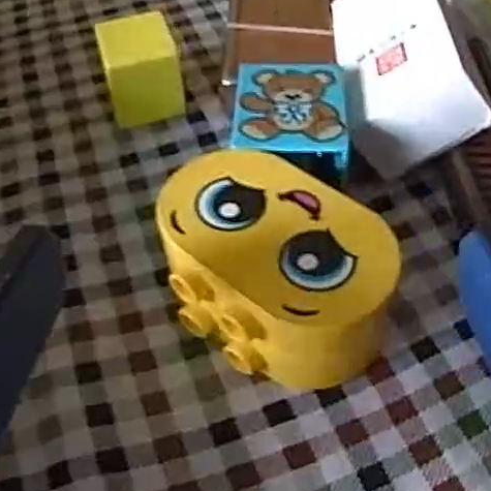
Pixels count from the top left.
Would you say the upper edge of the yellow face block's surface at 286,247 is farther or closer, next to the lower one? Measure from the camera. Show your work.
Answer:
Normal (right, down, forward): x=-0.04, y=-0.60, z=-0.80
Result: farther
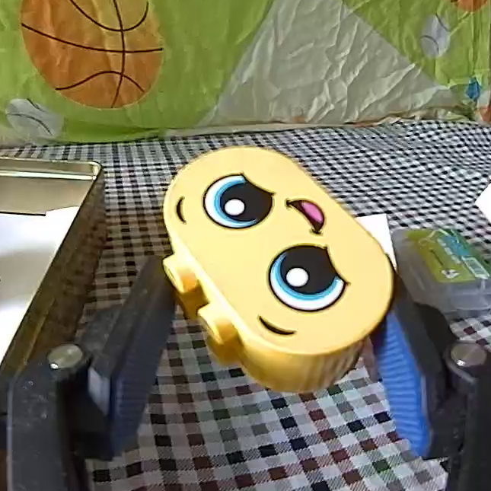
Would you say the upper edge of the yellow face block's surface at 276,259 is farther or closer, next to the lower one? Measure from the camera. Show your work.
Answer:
Normal (right, down, forward): x=-0.01, y=-0.53, z=-0.85
Result: farther
